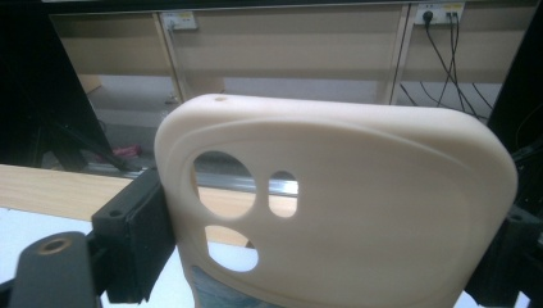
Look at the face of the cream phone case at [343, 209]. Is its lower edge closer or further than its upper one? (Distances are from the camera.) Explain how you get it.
Normal (right, down, forward): x=-0.23, y=0.38, z=-0.90
Result: further

